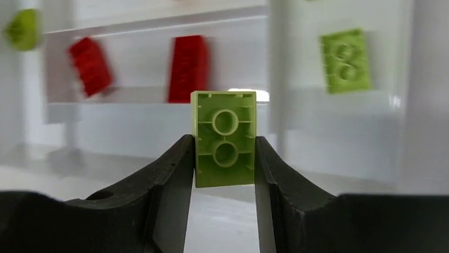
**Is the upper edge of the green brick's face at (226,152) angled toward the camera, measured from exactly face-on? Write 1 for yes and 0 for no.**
1

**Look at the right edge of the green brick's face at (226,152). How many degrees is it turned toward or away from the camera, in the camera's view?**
13 deg away from the camera

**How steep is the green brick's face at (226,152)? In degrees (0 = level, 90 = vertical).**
37 deg

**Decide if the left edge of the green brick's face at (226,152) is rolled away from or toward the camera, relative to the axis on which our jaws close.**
Toward the camera

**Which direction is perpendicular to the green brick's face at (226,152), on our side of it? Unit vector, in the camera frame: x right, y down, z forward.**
x=0.22, y=0.09, z=-0.97

